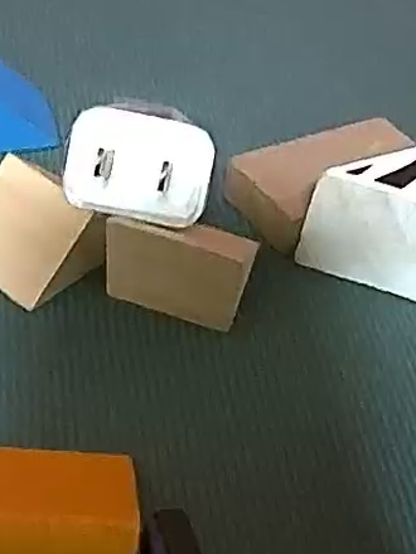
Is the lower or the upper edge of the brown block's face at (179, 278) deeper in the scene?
the lower edge
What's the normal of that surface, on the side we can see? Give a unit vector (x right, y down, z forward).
[-0.19, 0.61, -0.77]
